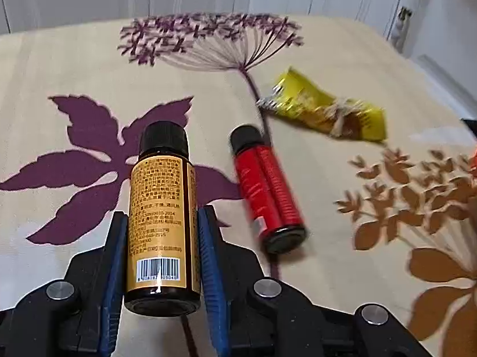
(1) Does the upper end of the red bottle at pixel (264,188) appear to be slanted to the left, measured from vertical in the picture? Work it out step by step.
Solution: Ends: upper (240,126); lower (286,251)
Result: Yes.
